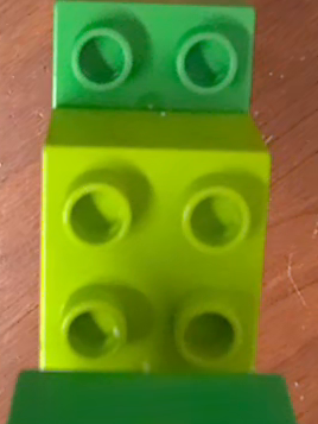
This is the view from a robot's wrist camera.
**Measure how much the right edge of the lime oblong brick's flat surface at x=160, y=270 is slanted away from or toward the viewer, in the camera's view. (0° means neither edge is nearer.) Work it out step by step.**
Normal (right, down, forward): x=-0.01, y=0.31, z=-0.95
Result: 0 degrees.

